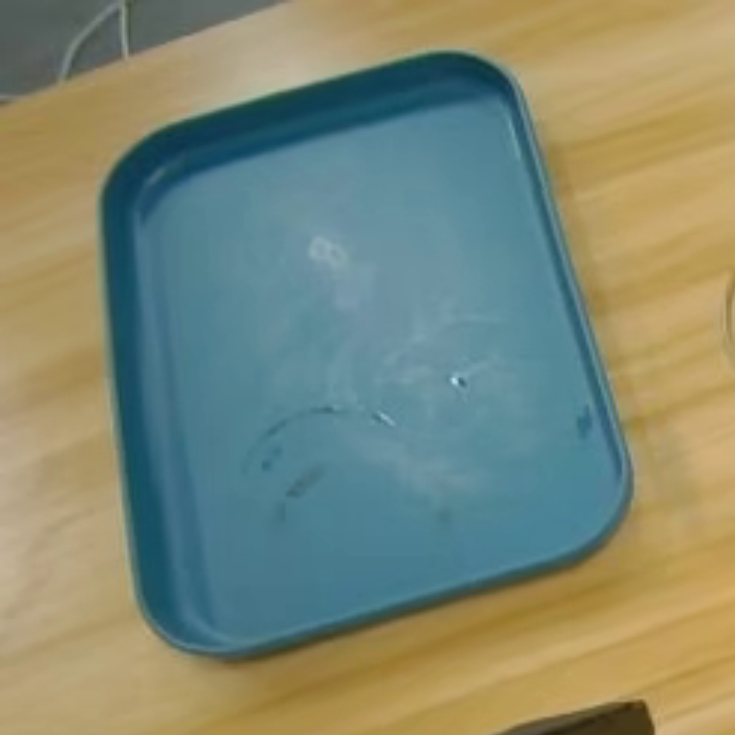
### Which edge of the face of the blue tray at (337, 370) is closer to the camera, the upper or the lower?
lower

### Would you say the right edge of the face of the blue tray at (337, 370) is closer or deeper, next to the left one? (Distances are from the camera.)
closer

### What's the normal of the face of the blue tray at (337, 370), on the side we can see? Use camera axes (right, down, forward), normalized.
(-0.46, -0.55, -0.70)

